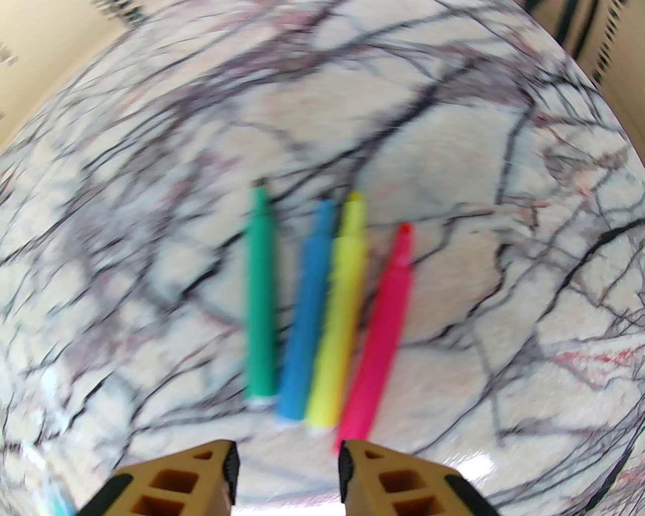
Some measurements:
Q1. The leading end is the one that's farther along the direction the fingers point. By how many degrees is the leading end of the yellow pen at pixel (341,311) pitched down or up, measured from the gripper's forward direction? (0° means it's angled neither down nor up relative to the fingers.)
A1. Up by 51 degrees.

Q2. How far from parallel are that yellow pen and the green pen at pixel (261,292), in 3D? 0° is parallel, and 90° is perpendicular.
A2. 10 degrees.

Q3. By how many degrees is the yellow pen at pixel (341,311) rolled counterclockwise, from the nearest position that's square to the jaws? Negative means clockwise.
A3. -12

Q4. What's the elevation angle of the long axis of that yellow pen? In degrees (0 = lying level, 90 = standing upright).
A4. 2 degrees.

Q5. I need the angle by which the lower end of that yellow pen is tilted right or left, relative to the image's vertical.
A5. Left by 8 degrees.

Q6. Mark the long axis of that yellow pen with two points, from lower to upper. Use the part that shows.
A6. (322,429) and (355,191)

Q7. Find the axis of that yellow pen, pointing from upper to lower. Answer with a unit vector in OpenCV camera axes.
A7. (-0.13, 0.97, -0.21)

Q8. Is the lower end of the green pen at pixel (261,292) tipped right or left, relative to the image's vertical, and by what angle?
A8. 0 degrees.

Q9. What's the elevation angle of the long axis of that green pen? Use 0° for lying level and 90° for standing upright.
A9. 2 degrees.

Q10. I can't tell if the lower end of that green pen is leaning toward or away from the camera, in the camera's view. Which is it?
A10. Toward.

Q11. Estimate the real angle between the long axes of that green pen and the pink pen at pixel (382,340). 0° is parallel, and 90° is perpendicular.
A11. 17 degrees.

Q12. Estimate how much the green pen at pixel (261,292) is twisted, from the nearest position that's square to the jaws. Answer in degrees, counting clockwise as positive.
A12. -1

